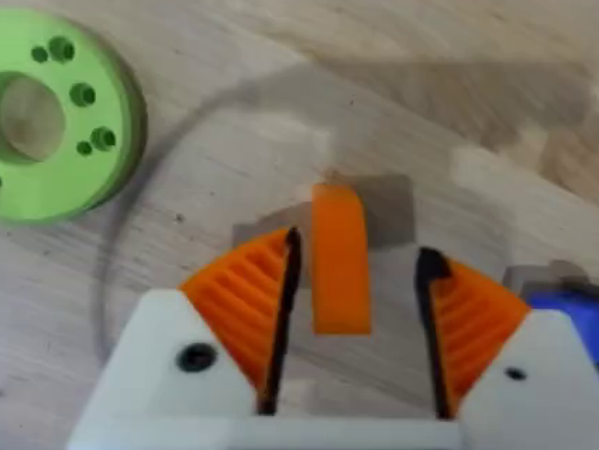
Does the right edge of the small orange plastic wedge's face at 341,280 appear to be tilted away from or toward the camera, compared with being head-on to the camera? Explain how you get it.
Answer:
Normal (right, down, forward): [0.11, -0.03, -0.99]
Result: Away
